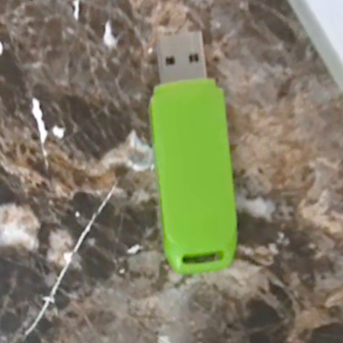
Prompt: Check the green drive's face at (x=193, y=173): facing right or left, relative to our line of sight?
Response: Right.

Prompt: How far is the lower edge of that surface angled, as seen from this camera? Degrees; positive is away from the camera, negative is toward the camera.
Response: -15

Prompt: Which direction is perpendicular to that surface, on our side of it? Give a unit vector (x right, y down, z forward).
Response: x=0.10, y=-0.26, z=-0.96

